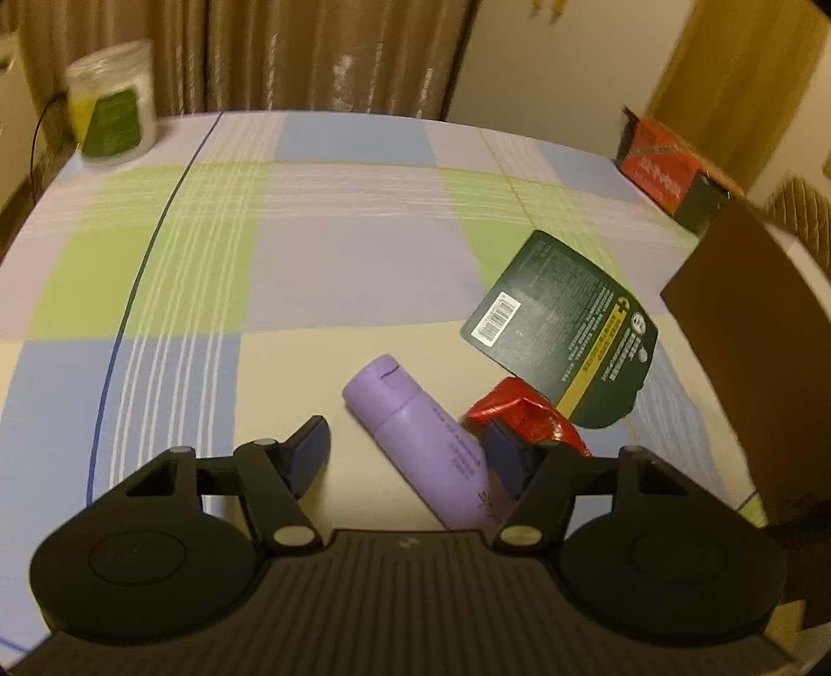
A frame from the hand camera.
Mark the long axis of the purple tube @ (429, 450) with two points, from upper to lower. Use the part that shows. (363, 368) and (497, 530)
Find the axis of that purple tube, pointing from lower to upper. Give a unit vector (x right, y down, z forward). [-0.63, -0.76, 0.17]
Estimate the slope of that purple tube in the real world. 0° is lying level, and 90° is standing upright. 9°.
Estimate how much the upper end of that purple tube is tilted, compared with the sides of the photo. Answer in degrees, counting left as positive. 40
